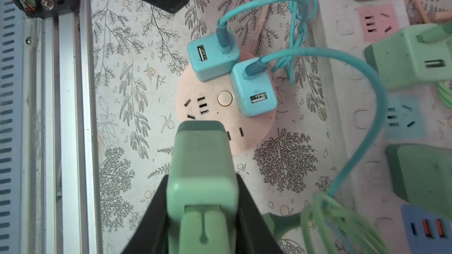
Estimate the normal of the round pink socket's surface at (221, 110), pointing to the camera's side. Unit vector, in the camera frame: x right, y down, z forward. [0.01, 0.06, -1.00]
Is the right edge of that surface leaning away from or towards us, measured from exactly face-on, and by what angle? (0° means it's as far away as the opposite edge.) 0°
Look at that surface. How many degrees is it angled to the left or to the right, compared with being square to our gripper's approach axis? 8° left
